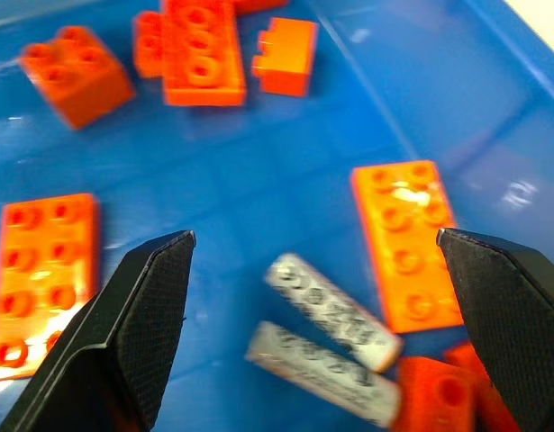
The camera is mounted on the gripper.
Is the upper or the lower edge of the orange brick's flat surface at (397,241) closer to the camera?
Lower
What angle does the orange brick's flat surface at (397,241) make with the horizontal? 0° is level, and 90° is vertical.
6 deg
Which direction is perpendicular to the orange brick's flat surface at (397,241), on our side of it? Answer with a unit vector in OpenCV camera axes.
(-0.05, -0.37, -0.93)
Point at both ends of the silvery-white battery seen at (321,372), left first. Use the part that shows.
(252,338) and (398,410)
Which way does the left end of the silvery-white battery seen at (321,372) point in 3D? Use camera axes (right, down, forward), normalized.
(-0.91, -0.39, 0.15)
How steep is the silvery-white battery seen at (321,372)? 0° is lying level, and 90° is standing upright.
1 deg
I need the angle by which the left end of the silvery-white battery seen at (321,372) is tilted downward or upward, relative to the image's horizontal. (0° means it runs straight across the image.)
26 deg up
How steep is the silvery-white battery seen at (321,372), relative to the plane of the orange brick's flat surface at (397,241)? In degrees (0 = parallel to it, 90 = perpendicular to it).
3 deg
